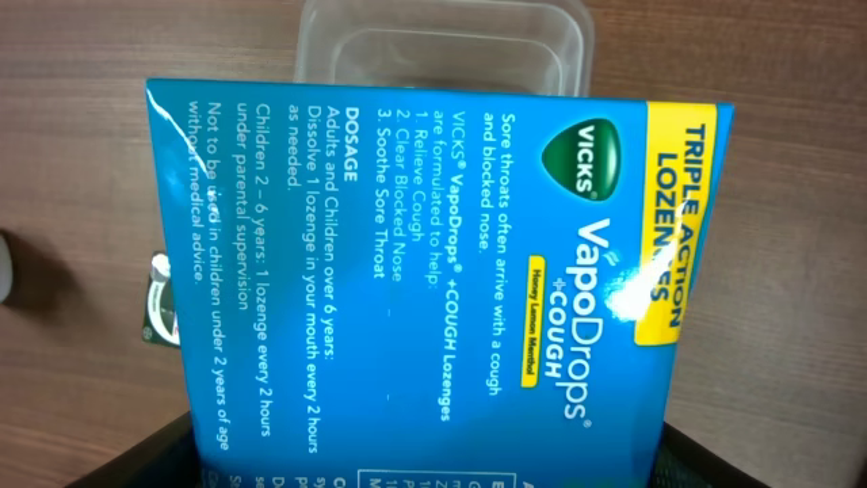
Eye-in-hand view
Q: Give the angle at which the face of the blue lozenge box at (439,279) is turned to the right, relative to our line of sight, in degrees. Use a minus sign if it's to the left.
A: 3
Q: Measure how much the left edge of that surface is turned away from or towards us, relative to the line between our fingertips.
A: 2 deg towards us
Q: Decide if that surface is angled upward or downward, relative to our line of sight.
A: downward
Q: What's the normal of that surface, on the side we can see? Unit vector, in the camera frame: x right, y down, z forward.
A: x=0.03, y=0.17, z=-0.99
